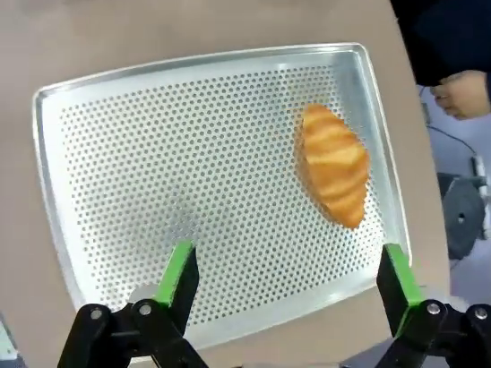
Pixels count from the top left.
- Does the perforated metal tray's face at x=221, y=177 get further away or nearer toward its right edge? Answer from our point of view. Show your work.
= Normal (right, down, forward): [0.21, -0.02, -0.98]
Result: further away
